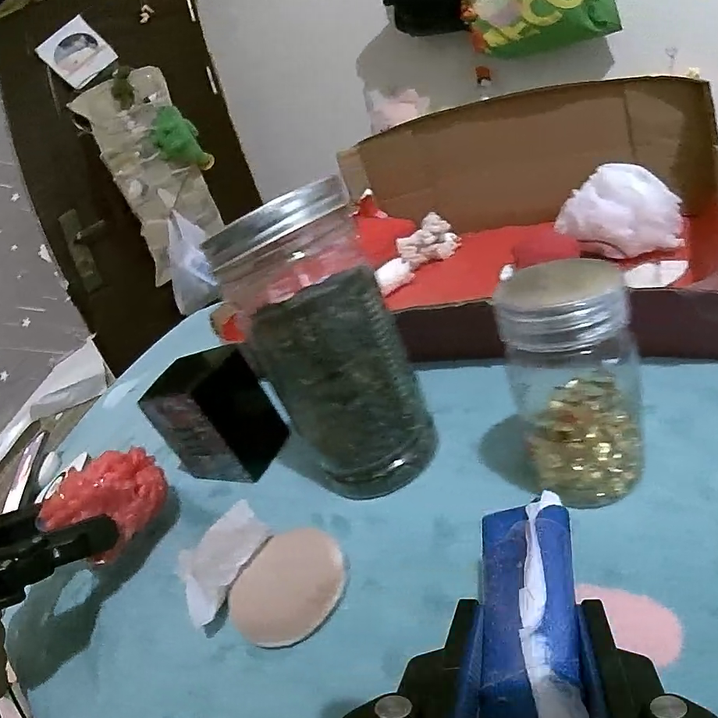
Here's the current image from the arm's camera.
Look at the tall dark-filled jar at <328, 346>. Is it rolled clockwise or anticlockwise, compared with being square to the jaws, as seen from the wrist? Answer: anticlockwise
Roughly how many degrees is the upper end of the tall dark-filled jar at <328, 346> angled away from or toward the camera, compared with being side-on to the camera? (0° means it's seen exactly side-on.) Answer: 22 deg toward
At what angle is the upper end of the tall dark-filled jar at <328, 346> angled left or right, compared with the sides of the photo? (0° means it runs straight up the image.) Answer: 25 deg left
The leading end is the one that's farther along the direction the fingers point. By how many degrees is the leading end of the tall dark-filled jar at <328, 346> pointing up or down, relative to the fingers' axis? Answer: 60 deg down
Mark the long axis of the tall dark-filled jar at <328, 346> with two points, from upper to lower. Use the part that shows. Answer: <268, 202> and <398, 488>
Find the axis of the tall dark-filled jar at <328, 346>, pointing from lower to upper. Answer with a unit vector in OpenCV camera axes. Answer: [-0.39, -0.84, -0.38]
